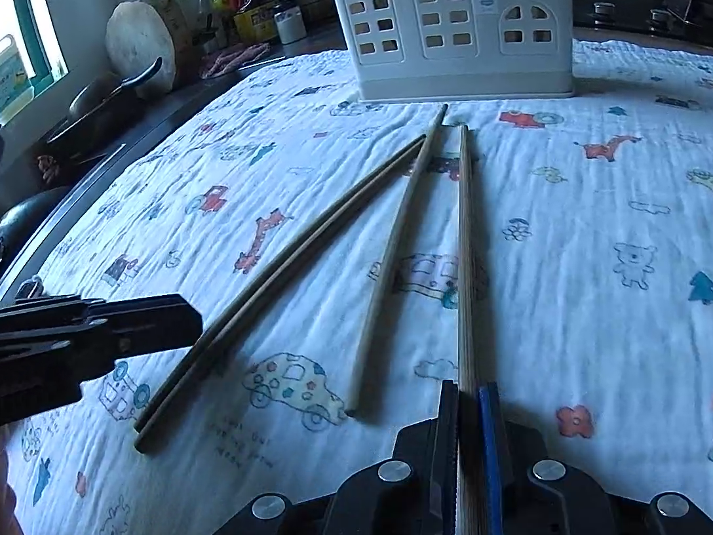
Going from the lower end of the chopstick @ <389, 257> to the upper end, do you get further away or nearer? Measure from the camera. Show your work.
Ends: upper <442, 102>; lower <346, 414>
Axis, lower to upper (right, down, forward): [0.27, -0.73, 0.63]
Result: further away
